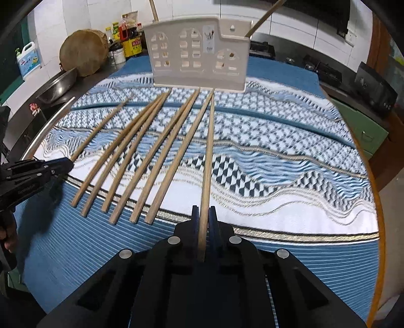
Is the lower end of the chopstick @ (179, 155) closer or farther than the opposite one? closer
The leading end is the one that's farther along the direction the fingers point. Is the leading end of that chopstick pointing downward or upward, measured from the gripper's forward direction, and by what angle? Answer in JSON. {"direction": "up", "degrees": 42}
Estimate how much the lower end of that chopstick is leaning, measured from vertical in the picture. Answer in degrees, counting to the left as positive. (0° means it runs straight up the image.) 26
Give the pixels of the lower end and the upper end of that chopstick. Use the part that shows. (148, 223) and (214, 89)
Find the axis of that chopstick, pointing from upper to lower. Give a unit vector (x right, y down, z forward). [-0.29, 0.77, -0.57]
